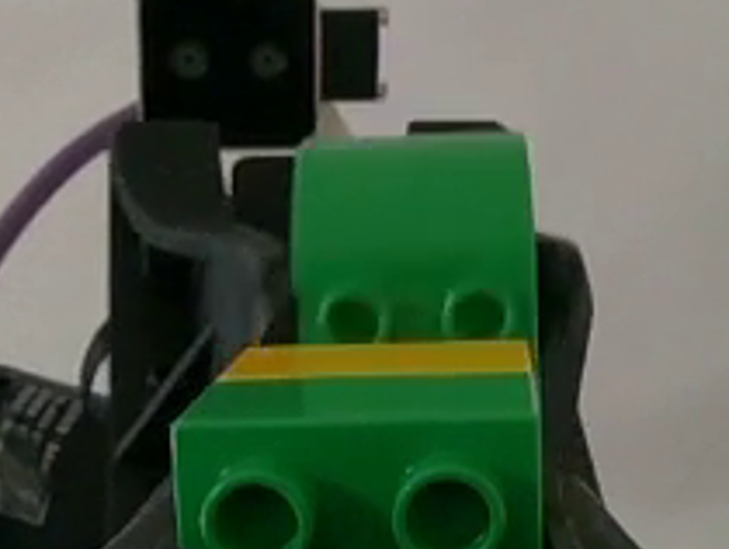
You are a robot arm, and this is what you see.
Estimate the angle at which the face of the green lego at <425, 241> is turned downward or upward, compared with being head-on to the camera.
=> 21 degrees upward
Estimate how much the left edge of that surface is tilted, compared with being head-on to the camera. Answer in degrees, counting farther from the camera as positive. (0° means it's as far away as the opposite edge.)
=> 4
